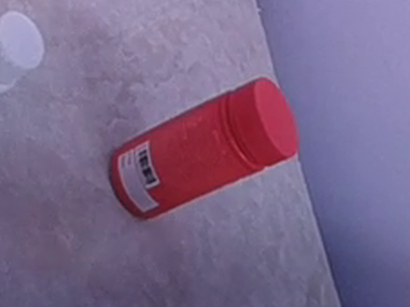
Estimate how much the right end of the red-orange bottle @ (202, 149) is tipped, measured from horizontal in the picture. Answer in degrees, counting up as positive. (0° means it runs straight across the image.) 24
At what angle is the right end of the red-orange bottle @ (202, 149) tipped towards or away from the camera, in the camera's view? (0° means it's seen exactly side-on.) 25 degrees towards
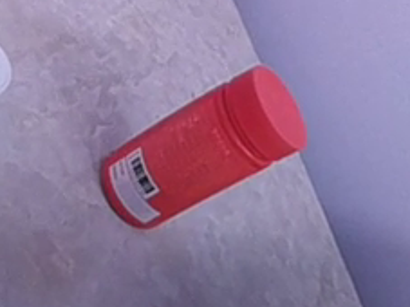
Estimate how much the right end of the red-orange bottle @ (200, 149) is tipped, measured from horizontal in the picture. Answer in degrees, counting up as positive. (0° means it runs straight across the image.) 30
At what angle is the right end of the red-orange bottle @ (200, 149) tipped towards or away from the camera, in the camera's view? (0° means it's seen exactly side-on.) 27 degrees towards
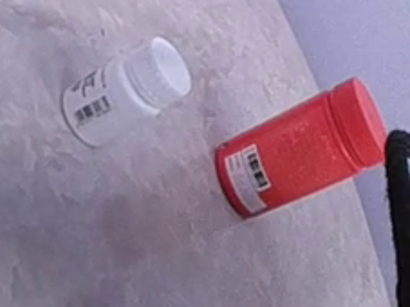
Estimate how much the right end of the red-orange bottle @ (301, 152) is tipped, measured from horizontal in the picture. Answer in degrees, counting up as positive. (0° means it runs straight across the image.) 27
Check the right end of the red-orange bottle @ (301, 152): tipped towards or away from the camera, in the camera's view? towards
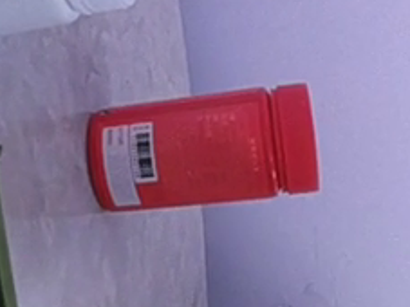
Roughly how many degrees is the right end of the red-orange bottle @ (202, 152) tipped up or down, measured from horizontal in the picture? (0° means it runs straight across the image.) 7 degrees up
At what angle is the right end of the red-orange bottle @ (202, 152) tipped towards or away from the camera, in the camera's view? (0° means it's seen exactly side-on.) 9 degrees towards
